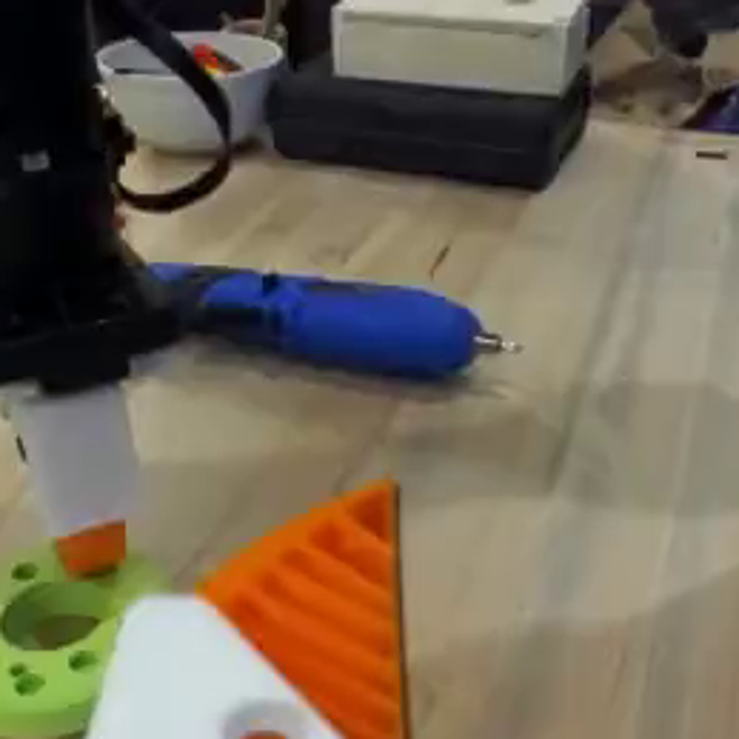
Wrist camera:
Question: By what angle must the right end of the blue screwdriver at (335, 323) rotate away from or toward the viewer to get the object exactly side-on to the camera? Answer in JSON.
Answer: {"turn": "away", "degrees": 23}

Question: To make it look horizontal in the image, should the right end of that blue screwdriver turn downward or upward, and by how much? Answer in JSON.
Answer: {"turn": "up", "degrees": 11}

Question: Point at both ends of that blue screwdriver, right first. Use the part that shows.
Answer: (516, 358) and (149, 288)

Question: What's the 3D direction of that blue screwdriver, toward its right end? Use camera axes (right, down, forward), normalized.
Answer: [0.92, 0.19, -0.34]

